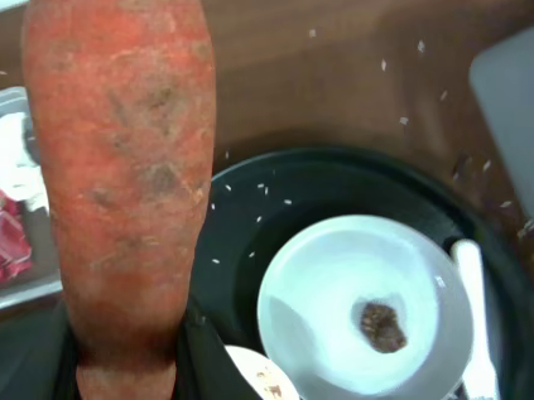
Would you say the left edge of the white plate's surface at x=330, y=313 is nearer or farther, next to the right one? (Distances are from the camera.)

Nearer.

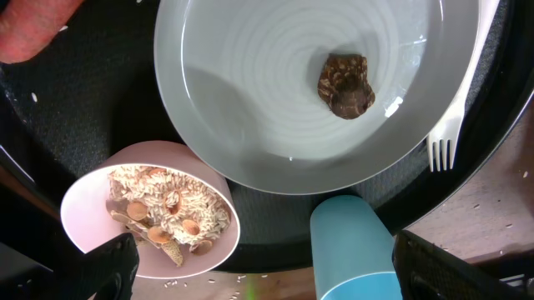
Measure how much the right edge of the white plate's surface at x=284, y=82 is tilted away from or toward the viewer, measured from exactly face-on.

Away from the viewer by 7 deg.

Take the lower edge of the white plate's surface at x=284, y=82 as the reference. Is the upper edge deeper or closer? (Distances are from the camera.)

Closer.

